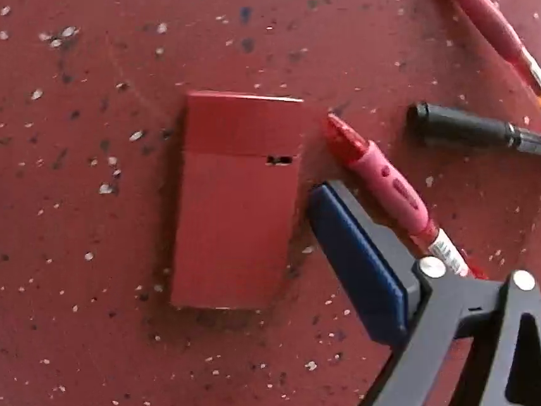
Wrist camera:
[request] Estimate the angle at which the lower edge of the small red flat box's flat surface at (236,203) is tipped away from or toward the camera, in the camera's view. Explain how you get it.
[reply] Normal (right, down, forward): [0.18, 0.30, -0.94]
Result: Away from the camera by 18°
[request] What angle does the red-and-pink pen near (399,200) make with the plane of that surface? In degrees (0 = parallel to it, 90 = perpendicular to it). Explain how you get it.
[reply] Ends: lower (468,282); upper (324,120)
Axis, upper to lower (right, down, forward): [0.69, 0.62, 0.39]
Other normal: [0.18, 0.30, -0.94]
Result: 3°
